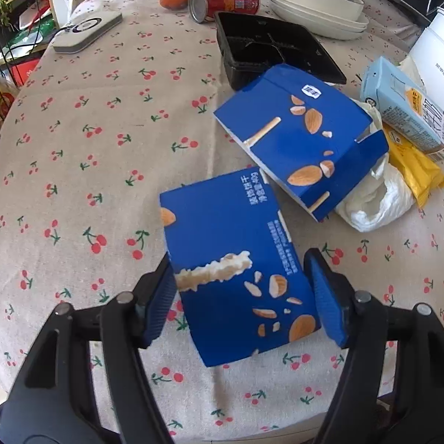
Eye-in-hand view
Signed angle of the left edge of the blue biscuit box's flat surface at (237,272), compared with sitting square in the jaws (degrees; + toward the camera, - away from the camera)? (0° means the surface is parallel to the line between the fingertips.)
2

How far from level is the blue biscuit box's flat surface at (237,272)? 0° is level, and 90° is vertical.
8 degrees

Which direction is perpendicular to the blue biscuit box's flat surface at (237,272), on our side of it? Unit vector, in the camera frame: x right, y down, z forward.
(-0.03, -0.28, -0.96)

